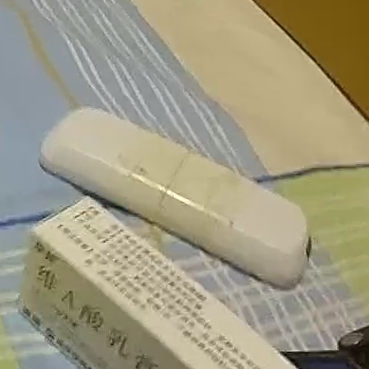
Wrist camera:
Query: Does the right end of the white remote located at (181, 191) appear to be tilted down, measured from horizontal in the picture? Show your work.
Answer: Ends: right (309, 260); left (49, 128)
Result: yes
